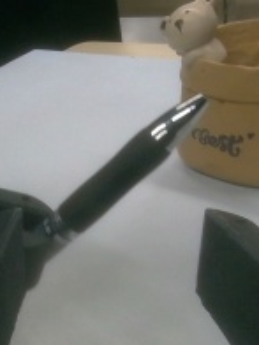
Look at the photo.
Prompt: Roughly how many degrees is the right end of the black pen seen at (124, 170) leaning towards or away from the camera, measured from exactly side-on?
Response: 15° towards the camera.

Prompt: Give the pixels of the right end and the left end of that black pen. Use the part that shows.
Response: (204, 98) and (50, 236)

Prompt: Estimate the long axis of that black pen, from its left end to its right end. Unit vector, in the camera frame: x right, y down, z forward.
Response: [0.73, -0.64, -0.24]

